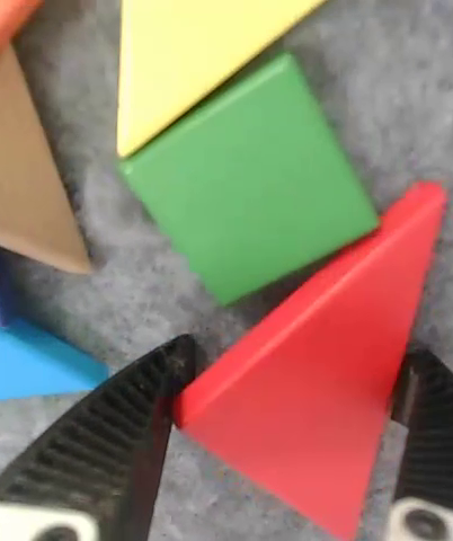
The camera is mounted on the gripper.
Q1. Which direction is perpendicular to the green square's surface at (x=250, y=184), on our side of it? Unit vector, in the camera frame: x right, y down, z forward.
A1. [-0.02, 0.48, -0.88]

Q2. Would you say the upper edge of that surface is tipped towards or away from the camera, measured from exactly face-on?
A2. Towards.

